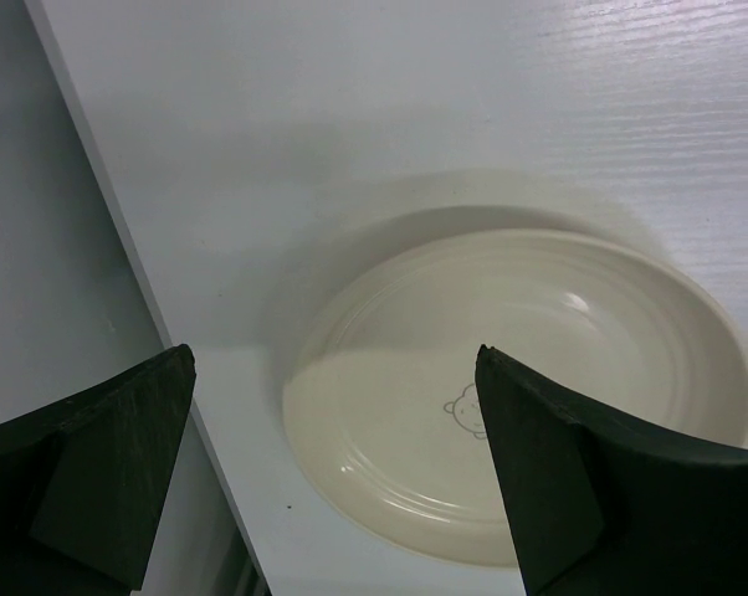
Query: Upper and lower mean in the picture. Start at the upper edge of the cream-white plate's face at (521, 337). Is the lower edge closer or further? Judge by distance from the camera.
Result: further
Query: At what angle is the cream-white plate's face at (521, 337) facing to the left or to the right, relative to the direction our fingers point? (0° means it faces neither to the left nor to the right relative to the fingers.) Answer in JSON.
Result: {"direction": "left", "degrees": 8}
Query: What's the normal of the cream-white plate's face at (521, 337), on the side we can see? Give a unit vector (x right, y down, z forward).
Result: x=-0.09, y=0.50, z=-0.86
